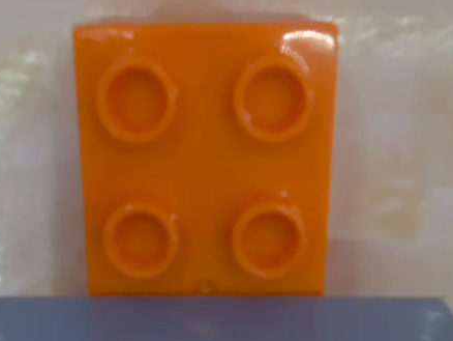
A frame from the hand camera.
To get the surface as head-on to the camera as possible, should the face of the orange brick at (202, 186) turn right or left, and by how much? turn it left by 2 deg
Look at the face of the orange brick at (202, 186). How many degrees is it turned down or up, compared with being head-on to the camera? down by 11 deg
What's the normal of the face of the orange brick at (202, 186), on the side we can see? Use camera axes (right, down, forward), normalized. (0.07, 0.17, -0.98)
